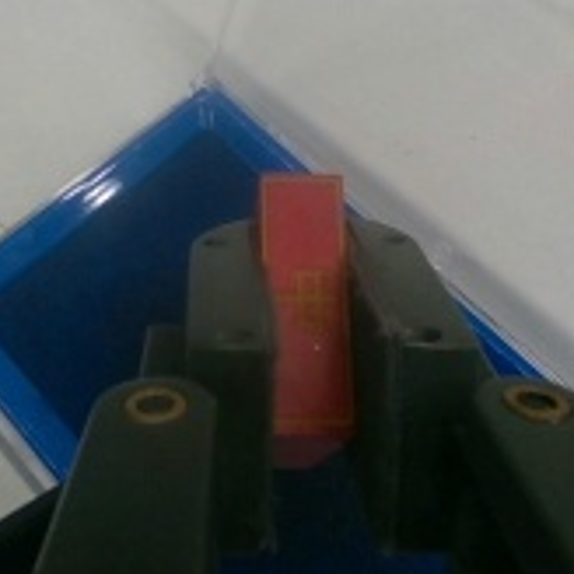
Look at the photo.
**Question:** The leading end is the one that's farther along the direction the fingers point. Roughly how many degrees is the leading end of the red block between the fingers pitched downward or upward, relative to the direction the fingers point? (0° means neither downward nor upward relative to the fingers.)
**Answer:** 48° up

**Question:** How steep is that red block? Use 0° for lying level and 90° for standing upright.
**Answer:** 1°

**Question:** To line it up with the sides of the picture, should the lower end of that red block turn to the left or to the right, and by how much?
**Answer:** turn it 5° left

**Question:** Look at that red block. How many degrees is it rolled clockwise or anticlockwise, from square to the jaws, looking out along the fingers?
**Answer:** 3° anticlockwise

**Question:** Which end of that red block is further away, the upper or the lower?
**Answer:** upper

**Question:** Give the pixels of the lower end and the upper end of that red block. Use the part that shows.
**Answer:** (321,466) and (298,174)

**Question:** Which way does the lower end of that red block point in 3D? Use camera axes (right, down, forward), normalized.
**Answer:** [0.06, 0.93, -0.36]

